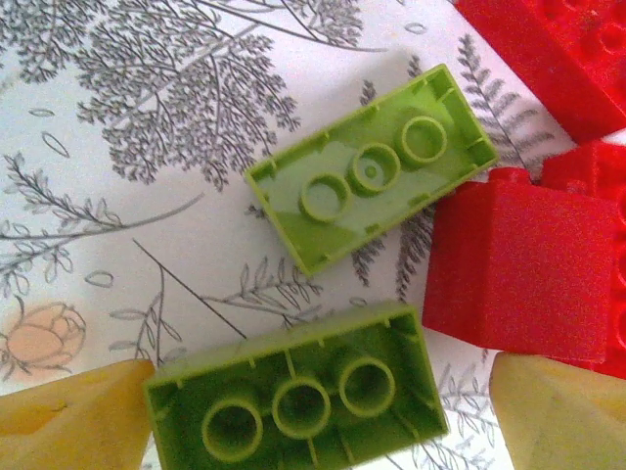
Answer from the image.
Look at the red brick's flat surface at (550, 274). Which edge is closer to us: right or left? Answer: The left edge.
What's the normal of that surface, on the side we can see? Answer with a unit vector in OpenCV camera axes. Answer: x=0.10, y=-0.08, z=-0.99
